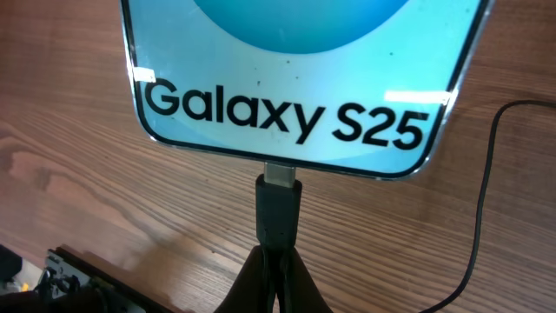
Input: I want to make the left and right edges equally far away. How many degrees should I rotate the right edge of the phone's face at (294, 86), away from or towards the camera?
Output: turn it away from the camera by 5 deg
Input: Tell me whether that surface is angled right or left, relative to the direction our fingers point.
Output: left
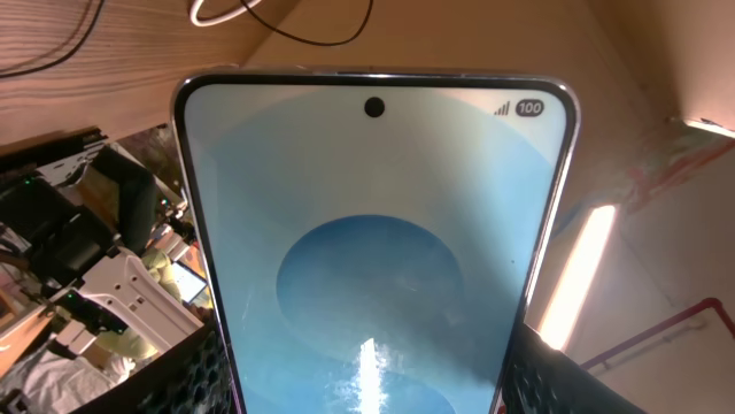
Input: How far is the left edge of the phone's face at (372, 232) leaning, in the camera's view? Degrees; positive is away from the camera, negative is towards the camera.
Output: 0
